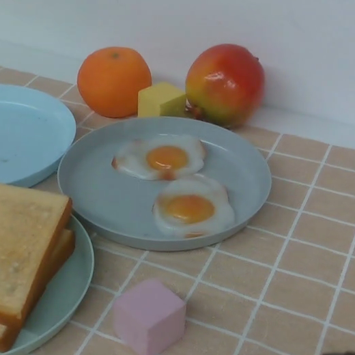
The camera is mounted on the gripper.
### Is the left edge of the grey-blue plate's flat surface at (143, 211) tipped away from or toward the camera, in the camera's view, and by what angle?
away by 4 degrees

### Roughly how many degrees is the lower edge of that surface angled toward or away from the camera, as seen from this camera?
toward by 49 degrees

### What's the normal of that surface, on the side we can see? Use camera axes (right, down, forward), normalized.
[-0.01, -0.78, -0.62]

